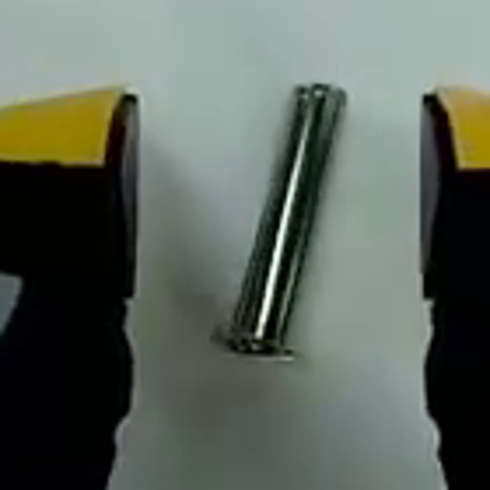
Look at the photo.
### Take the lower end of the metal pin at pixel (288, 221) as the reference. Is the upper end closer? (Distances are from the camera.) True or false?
false

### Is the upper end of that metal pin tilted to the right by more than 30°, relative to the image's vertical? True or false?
false

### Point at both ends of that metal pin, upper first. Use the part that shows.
(323, 84) and (250, 355)

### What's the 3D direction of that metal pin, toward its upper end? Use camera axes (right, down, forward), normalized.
(0.26, -0.95, 0.15)

